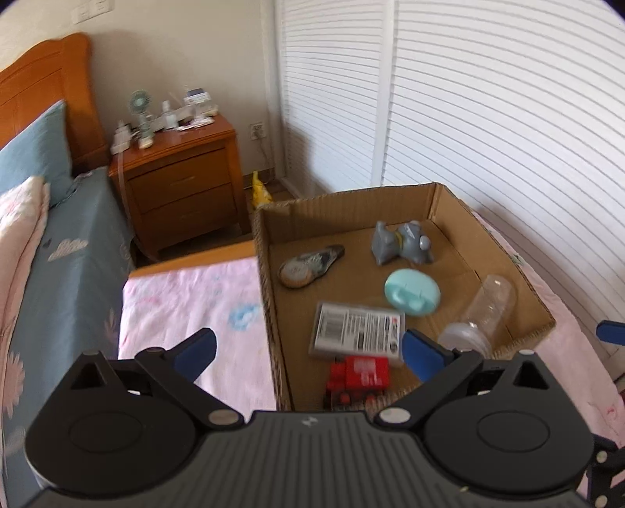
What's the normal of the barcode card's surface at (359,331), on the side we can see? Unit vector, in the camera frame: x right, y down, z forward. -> (0.00, -0.67, -0.74)
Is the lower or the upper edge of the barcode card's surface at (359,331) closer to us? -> lower
